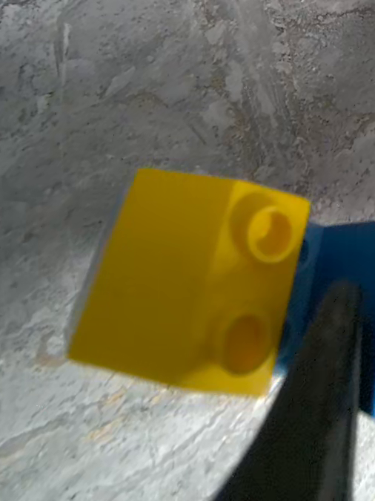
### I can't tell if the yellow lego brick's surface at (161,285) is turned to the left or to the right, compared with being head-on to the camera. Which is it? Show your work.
Normal (right, down, forward): [-0.57, -0.08, -0.81]
Result: to the left

